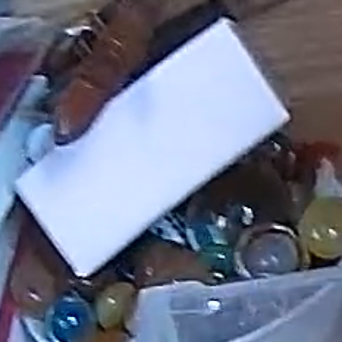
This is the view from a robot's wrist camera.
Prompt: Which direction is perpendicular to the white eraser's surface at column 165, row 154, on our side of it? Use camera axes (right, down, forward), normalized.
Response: x=-0.08, y=0.19, z=-0.98

